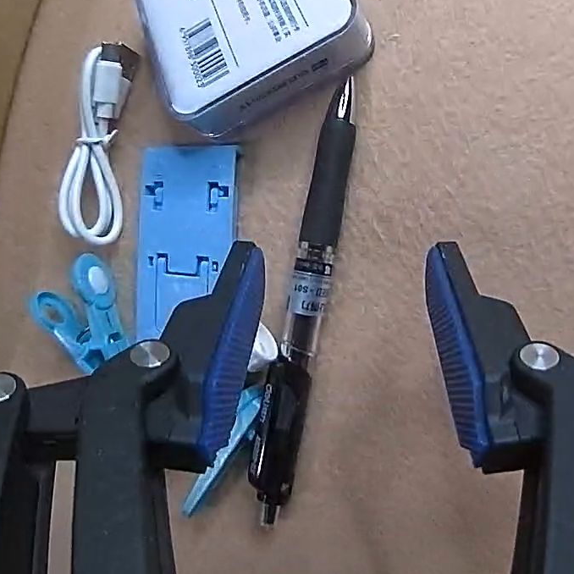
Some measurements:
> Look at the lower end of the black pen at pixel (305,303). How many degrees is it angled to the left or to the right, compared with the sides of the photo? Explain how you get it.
Ends: lower (262,525); upper (349,76)
Result: Left by 11°
